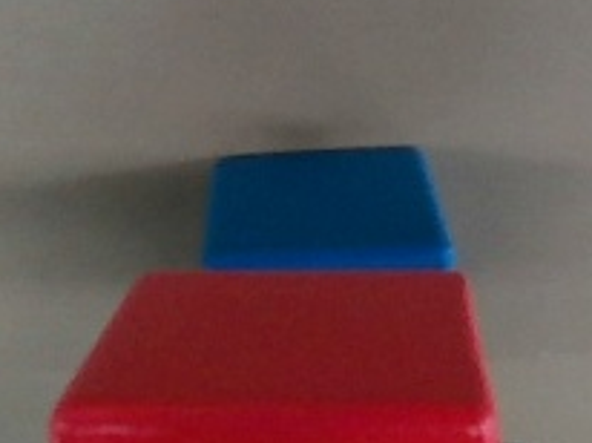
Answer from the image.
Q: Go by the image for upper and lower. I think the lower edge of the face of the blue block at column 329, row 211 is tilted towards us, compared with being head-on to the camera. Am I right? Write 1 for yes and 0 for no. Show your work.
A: Normal (right, down, forward): [-0.04, -0.87, -0.48]
Result: 1
